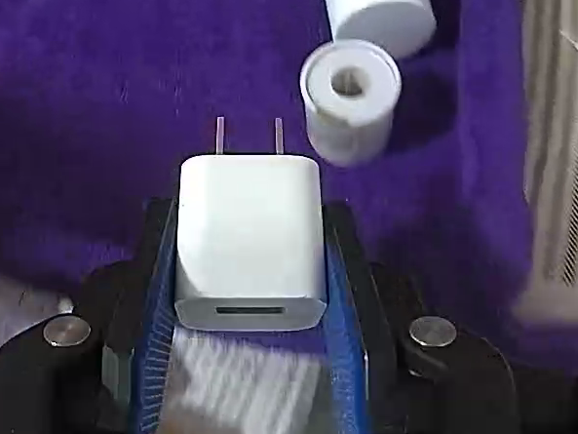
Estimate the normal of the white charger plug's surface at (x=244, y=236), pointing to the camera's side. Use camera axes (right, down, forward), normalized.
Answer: (0.03, -0.31, -0.95)
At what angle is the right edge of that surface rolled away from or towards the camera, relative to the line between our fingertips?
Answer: 2 degrees towards the camera
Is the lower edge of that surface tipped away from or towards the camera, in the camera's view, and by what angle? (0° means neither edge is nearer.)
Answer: 16 degrees towards the camera
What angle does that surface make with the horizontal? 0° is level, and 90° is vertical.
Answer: 6 degrees
